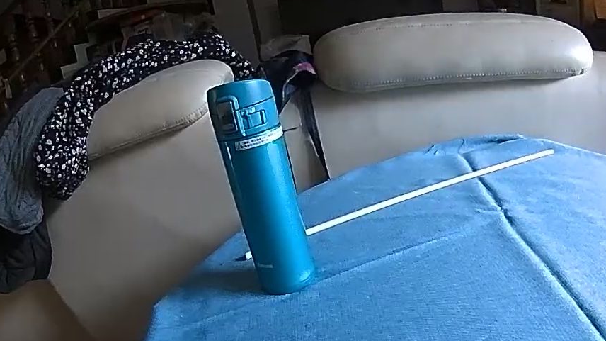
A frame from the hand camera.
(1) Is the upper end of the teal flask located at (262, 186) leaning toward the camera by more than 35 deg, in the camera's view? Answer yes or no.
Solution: No.
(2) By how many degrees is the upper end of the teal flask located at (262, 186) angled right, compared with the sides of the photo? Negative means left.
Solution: -13
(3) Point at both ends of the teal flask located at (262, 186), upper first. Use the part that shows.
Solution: (238, 79) and (290, 294)
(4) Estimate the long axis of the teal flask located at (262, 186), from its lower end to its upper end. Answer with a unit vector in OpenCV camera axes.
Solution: x=-0.18, y=-0.93, z=-0.32
